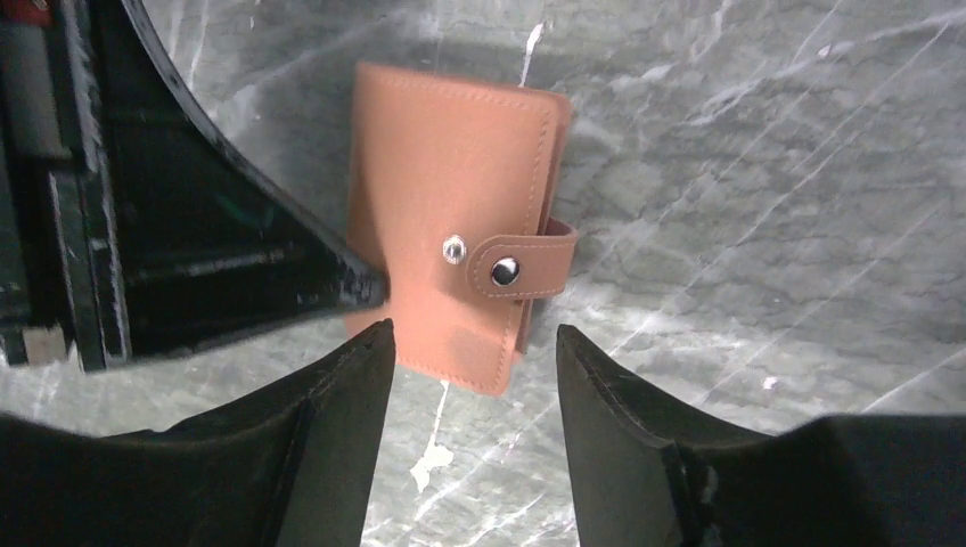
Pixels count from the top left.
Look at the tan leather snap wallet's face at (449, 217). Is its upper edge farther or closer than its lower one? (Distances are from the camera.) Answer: Closer.
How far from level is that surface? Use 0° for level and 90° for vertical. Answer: 3°.
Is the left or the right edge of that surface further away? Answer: Left.
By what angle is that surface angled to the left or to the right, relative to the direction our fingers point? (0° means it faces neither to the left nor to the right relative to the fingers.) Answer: Left by 23°.
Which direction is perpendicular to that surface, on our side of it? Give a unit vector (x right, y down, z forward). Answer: [-0.37, 0.33, -0.87]
